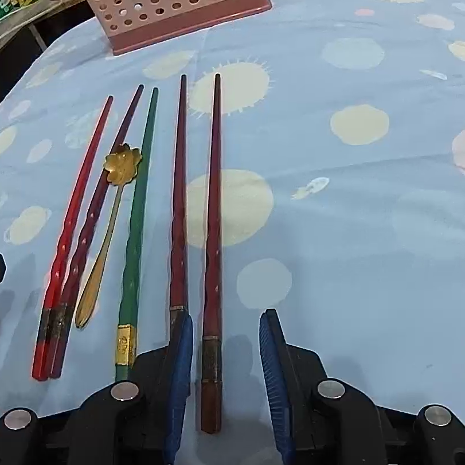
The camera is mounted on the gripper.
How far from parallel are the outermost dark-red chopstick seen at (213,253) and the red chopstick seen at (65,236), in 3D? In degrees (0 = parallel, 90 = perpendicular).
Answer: 1 degree
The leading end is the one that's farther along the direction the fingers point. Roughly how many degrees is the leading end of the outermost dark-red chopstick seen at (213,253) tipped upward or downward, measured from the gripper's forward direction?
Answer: 40 degrees up
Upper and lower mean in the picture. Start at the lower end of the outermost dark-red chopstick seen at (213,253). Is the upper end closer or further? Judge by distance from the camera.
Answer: further
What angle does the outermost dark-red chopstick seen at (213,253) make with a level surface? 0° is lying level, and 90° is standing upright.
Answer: 1 degree
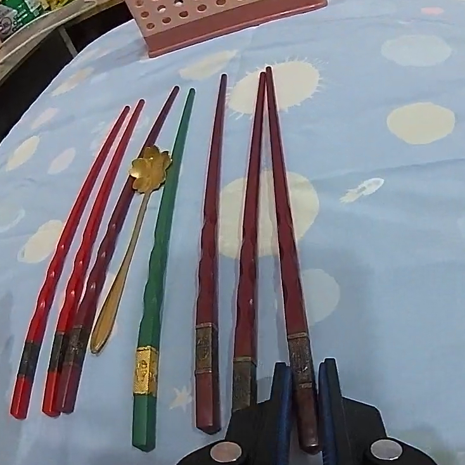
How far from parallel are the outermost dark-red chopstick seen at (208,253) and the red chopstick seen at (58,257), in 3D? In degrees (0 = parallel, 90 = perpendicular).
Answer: 5 degrees
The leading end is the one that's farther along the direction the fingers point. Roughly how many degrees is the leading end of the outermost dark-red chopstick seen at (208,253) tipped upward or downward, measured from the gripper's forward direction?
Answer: 42 degrees up
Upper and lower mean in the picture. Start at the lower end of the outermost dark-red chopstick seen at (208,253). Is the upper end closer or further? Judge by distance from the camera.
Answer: further
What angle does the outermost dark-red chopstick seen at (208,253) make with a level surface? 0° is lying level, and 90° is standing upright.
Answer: 0 degrees
